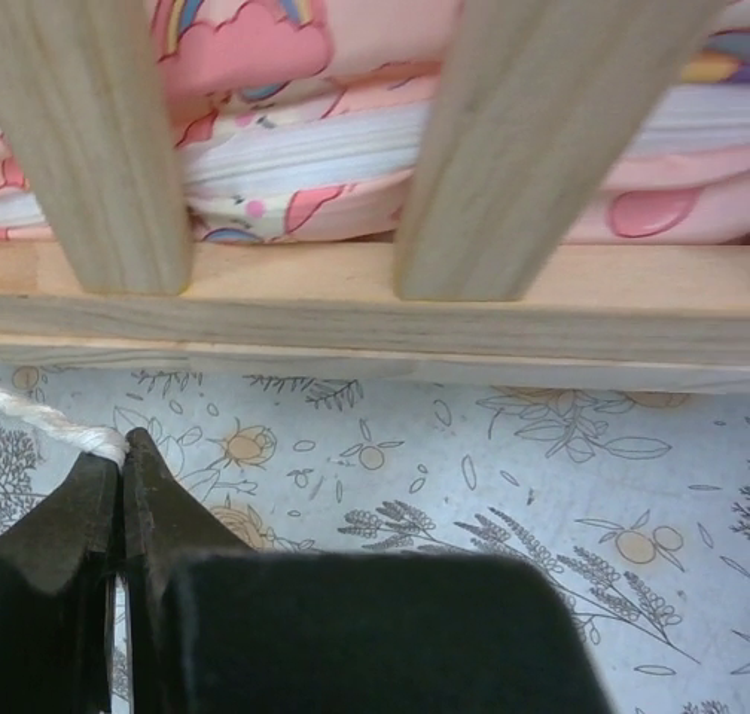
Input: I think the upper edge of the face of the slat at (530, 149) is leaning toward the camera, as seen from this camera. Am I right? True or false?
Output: True.
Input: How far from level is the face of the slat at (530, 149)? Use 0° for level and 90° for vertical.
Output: 90 degrees.
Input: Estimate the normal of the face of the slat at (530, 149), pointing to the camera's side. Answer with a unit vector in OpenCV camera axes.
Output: (-0.02, 0.90, -0.43)
